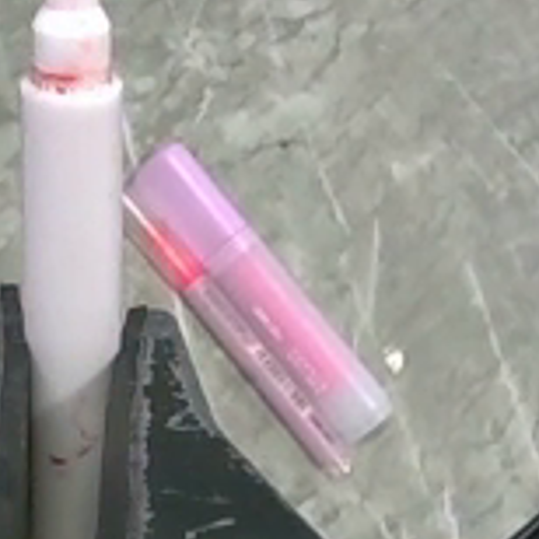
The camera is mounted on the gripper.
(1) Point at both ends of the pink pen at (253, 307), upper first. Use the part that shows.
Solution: (135, 169) and (374, 449)
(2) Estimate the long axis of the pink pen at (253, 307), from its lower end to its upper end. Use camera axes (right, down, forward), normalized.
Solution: (-0.65, -0.76, 0.05)
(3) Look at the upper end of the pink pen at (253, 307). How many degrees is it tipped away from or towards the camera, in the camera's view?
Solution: 2 degrees away from the camera
